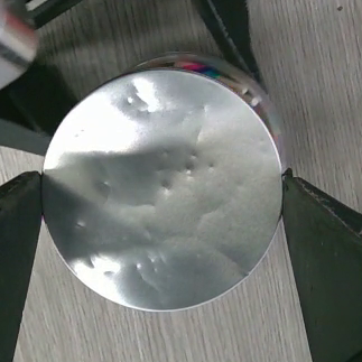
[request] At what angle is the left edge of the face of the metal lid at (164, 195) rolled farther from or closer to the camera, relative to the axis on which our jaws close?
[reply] 0°
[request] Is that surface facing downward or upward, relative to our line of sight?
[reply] Downward
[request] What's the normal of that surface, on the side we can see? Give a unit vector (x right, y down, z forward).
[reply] (0.01, 0.16, -0.99)
